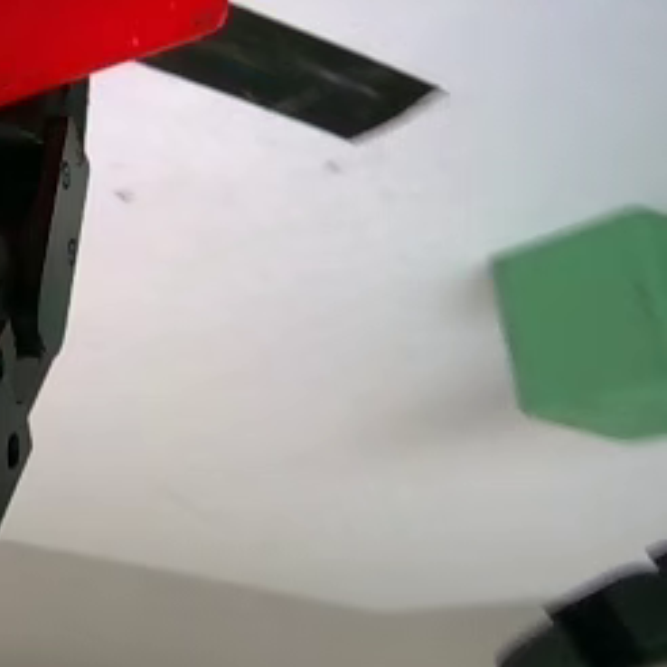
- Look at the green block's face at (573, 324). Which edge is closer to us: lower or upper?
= Lower.
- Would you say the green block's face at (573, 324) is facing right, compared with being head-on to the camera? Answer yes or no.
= No.
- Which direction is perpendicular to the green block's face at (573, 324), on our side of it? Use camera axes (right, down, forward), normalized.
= x=-0.72, y=-0.15, z=-0.68
